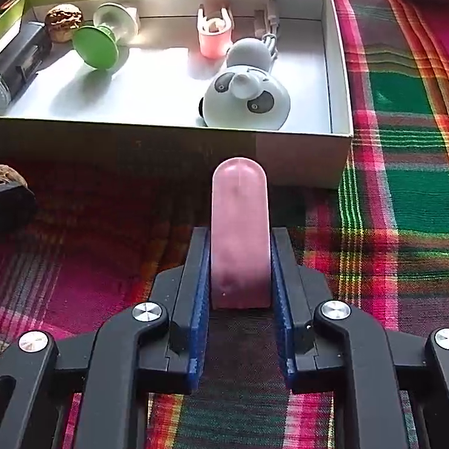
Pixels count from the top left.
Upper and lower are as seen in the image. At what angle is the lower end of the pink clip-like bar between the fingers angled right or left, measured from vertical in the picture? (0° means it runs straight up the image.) right by 1°
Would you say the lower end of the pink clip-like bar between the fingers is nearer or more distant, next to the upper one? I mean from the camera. nearer
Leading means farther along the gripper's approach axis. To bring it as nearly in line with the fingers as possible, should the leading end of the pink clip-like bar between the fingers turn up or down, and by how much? turn it down by 44°
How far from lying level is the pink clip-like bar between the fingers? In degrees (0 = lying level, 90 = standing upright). 10°
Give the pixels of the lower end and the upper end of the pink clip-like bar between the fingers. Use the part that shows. x=241, y=309 and x=238, y=157
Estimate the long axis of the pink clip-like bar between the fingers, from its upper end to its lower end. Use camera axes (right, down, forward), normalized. [0.00, 0.95, -0.33]
